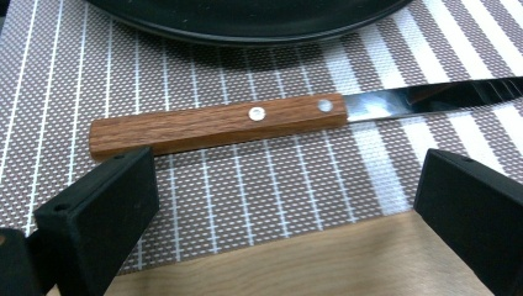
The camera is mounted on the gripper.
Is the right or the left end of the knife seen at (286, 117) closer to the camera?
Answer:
Left.
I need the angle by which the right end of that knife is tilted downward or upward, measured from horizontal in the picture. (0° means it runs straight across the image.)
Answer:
7° up.
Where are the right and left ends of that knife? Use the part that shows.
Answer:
(522, 88) and (88, 141)
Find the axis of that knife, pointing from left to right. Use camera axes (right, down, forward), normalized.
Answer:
x=0.98, y=-0.14, z=0.17
